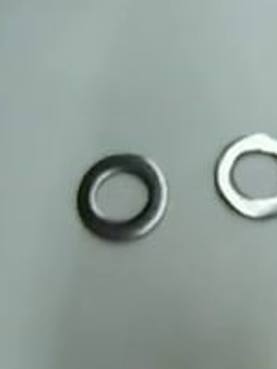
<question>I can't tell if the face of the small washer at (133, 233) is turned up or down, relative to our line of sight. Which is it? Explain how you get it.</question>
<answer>Normal (right, down, forward): x=-0.14, y=-0.39, z=-0.91
Result: Up</answer>
